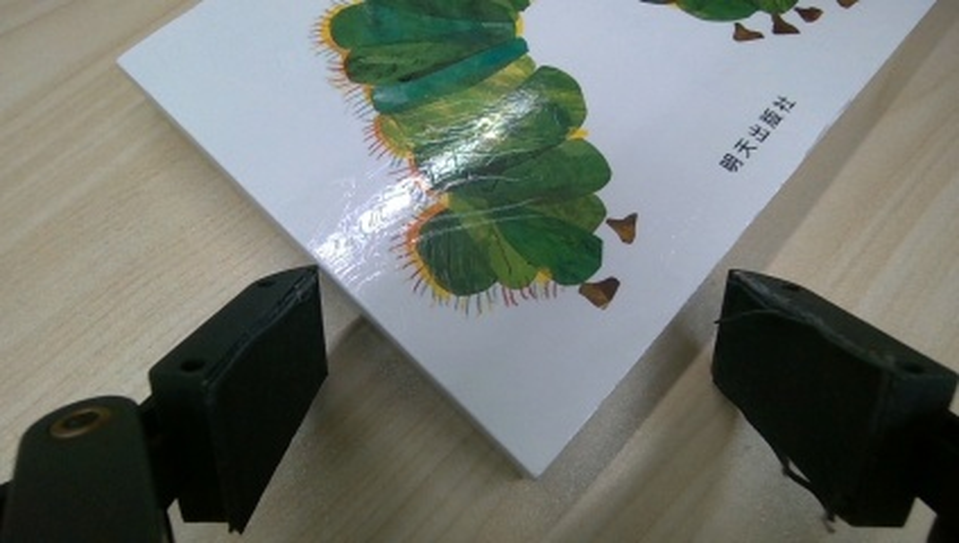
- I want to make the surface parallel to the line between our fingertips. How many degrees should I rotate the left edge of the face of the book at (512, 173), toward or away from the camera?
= turn it toward the camera by 1 degree
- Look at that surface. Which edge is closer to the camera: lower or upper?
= the lower edge
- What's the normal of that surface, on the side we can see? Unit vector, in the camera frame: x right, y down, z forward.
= (-0.01, -0.36, -0.93)
